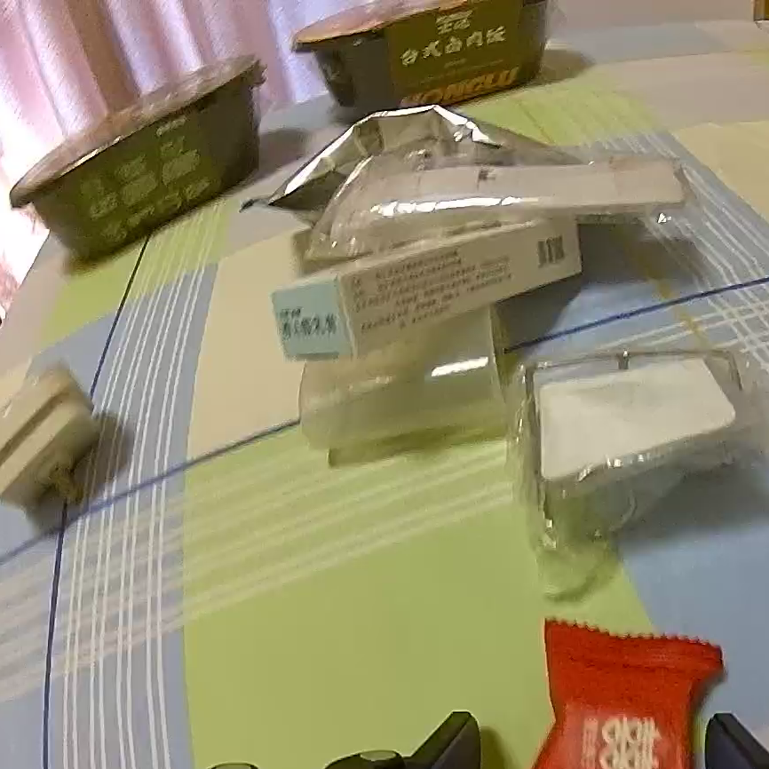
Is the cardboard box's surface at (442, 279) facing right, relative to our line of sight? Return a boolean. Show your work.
Normal (right, down, forward): (0.64, 0.04, -0.77)
Result: True
